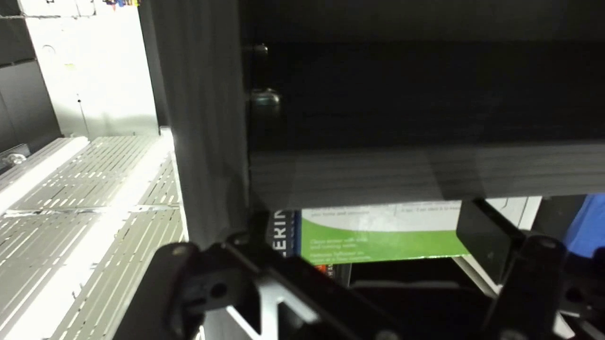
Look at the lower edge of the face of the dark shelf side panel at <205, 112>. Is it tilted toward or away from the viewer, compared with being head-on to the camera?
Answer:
Away
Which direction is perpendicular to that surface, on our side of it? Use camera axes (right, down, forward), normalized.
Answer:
[0.11, 0.46, -0.88]
